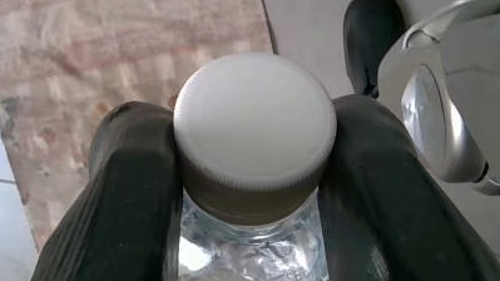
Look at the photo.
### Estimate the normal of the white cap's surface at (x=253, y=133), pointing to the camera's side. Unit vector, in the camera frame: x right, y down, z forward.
[0.00, -0.35, -0.94]

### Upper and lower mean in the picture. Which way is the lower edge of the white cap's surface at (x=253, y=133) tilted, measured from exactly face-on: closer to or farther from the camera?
Closer to the camera

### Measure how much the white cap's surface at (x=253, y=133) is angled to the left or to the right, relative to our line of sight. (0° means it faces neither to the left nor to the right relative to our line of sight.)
To the right by 1 degree

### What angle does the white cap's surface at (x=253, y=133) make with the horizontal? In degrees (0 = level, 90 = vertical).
36 degrees

